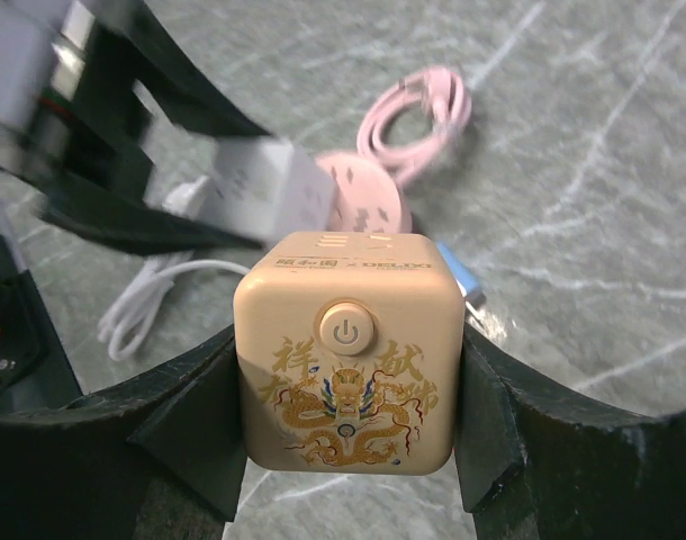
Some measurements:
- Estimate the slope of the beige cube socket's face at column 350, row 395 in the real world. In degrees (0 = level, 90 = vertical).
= 37 degrees.
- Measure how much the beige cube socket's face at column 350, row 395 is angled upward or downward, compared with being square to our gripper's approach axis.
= 37 degrees upward.
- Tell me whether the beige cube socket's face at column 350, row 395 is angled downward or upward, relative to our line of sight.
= Downward.
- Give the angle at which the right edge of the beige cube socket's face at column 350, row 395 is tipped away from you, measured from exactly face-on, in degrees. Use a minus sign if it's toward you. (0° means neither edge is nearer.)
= -3
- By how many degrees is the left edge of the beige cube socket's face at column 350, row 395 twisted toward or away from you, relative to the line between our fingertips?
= 0 degrees.
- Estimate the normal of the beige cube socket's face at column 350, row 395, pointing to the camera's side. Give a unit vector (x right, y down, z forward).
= (-0.06, 0.23, -0.97)
